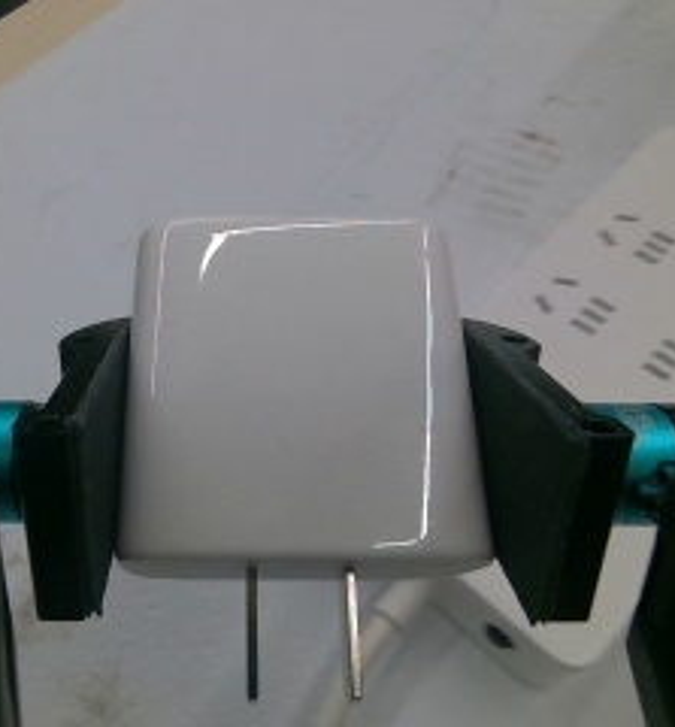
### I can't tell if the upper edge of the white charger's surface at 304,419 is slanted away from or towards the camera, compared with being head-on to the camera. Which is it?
away from the camera

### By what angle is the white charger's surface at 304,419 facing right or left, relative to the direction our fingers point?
5° left

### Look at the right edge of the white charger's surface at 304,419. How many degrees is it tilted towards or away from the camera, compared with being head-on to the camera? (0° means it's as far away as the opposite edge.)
2° away from the camera

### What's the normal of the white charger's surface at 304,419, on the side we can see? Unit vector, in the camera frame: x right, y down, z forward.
[0.08, -0.32, -0.94]

